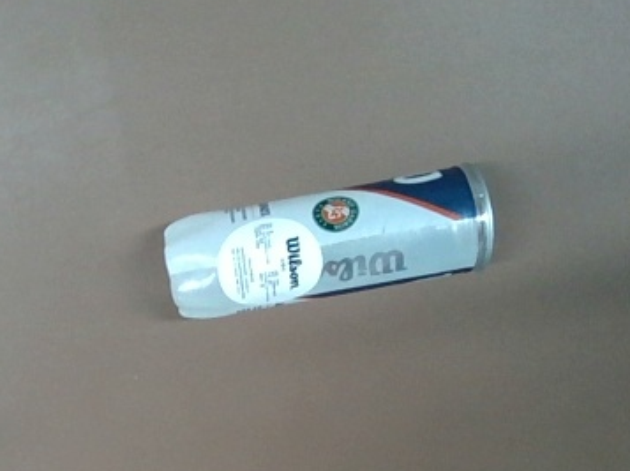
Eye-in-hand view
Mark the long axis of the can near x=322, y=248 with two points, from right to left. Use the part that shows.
x=492, y=210 and x=169, y=282
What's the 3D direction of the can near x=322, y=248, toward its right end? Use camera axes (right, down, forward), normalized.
(0.97, -0.20, 0.10)
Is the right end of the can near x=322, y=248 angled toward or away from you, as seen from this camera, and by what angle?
6° away
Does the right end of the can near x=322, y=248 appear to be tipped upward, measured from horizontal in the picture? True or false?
True
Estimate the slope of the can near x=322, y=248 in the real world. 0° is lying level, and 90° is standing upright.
0°
